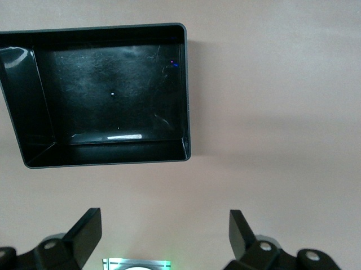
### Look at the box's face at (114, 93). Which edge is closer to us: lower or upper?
The upper edge.

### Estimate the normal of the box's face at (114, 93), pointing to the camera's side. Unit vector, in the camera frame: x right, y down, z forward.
[0.00, 0.32, -0.95]

